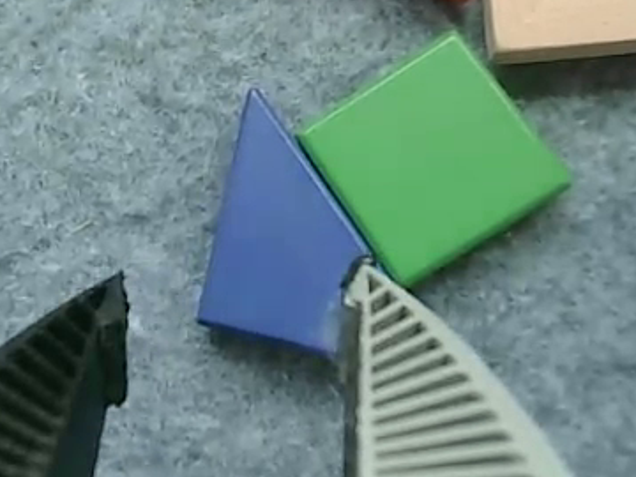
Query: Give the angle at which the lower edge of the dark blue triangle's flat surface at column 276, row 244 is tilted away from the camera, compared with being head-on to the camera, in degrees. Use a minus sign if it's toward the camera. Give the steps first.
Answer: Normal (right, down, forward): [-0.08, -0.09, -0.99]
Result: -5
